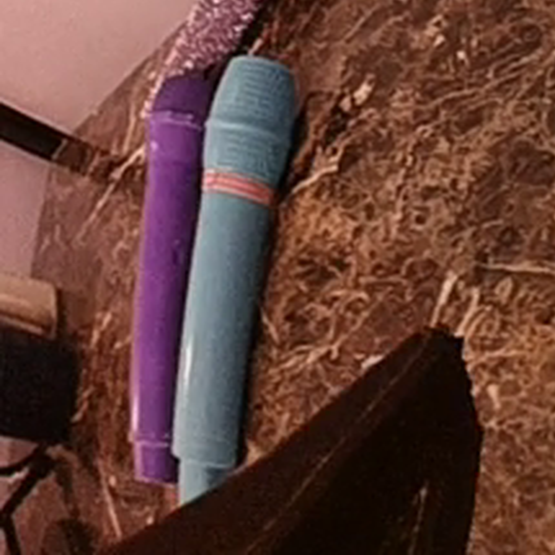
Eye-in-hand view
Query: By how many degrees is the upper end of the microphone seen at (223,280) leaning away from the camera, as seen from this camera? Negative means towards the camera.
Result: 1
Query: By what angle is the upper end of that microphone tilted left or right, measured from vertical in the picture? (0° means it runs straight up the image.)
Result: Right by 8°
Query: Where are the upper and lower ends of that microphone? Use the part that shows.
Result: (263,59) and (203,506)
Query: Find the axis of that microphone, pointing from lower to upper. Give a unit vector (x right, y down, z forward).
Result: [0.17, -0.99, 0.03]
